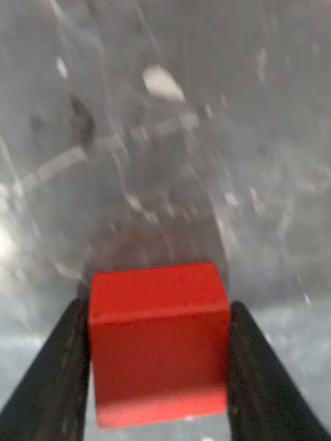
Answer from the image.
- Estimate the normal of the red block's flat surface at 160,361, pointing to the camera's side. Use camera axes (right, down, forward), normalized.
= x=0.16, y=0.37, z=-0.91
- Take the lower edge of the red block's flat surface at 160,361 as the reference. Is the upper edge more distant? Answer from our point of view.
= No.
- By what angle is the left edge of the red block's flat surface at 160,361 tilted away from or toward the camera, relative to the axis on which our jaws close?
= 8° toward the camera.
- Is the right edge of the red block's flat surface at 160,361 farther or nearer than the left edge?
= Farther.
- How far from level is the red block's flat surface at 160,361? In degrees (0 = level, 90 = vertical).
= 11°.
